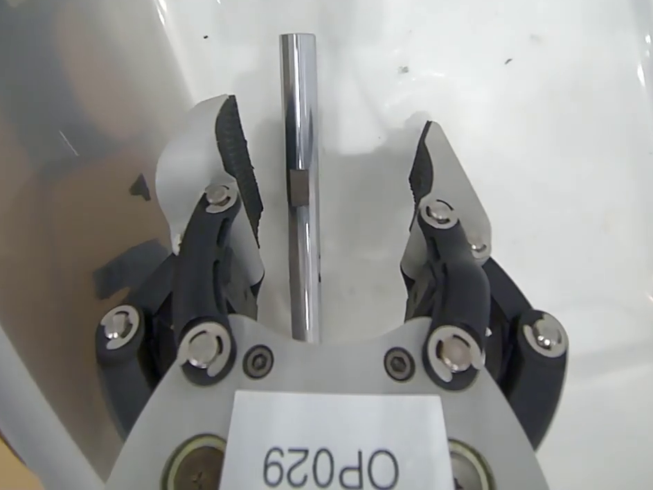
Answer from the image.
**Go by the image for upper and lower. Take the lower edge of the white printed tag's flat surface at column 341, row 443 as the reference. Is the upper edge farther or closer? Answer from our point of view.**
farther

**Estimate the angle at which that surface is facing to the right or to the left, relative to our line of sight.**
right by 3 degrees

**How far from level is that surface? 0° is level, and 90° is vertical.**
64 degrees

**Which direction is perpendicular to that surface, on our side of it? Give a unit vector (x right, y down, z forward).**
[0.02, -0.56, -0.83]

